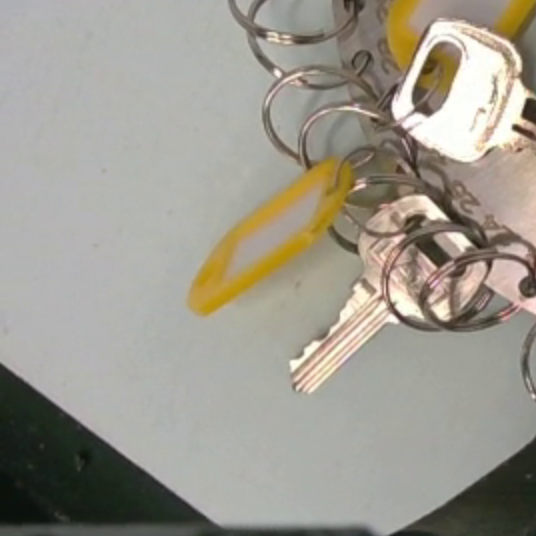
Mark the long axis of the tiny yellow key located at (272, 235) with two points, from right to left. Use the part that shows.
(352, 170) and (186, 304)
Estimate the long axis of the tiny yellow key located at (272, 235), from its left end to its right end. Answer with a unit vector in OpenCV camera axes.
[0.58, -0.50, -0.64]
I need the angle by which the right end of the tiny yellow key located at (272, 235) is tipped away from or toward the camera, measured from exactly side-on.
39 degrees toward
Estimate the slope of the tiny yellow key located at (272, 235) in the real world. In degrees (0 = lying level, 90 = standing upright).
12 degrees
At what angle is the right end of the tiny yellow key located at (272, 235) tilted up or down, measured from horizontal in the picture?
39 degrees up
